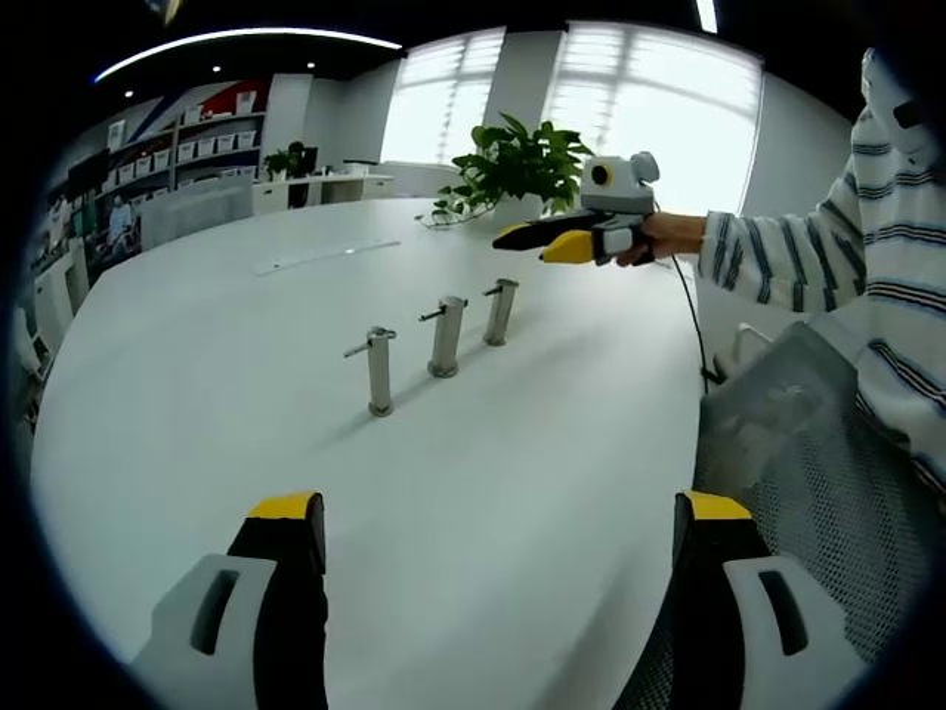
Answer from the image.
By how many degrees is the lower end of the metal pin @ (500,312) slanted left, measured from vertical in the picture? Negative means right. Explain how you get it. Ends: lower (493,346); upper (507,279)
Result: 11
